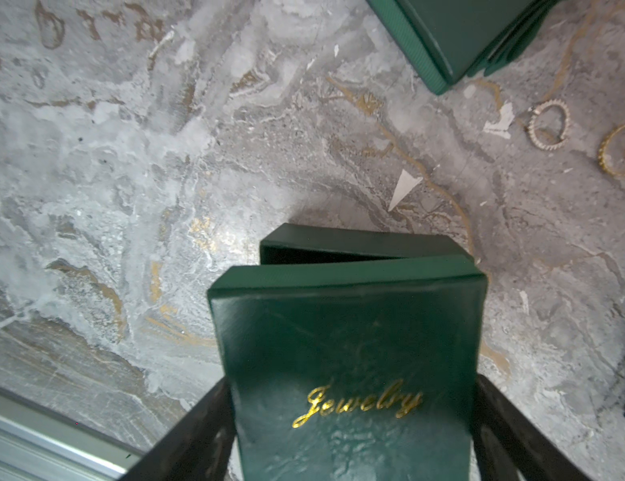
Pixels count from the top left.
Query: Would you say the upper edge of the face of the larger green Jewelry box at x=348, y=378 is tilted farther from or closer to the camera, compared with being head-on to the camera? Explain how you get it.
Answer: Normal (right, down, forward): (-0.10, 0.25, -0.96)
Result: Closer.
